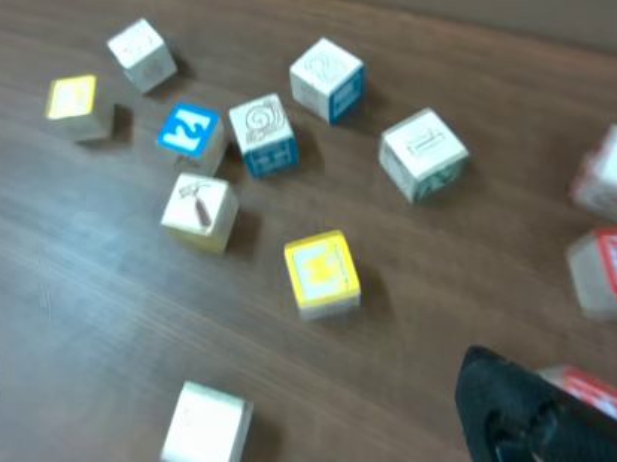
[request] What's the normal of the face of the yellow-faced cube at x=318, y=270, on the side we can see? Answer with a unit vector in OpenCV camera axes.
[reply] [-0.14, -0.31, -0.94]
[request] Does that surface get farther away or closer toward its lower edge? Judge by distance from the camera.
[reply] Closer.
